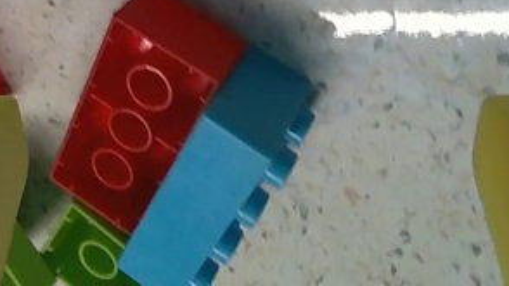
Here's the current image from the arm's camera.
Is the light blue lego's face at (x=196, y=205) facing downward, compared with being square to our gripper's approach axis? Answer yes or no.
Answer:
No
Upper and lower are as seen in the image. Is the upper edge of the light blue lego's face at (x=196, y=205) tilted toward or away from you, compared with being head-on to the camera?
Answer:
Toward
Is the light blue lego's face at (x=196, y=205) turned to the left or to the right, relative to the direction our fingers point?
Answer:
Left
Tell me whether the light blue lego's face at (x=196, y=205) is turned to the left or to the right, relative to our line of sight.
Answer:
Left
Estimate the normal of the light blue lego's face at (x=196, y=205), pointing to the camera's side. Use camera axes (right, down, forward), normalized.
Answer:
x=-0.31, y=0.60, z=-0.74
